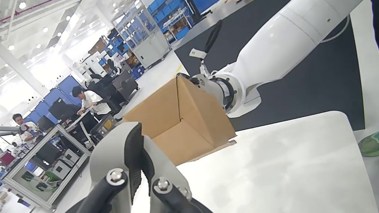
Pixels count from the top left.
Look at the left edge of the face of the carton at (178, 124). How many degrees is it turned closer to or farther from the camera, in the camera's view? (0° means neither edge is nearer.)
farther from the camera by 19°
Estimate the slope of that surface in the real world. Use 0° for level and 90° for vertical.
48°
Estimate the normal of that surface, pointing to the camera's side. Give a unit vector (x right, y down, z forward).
(-0.27, -0.15, -0.95)
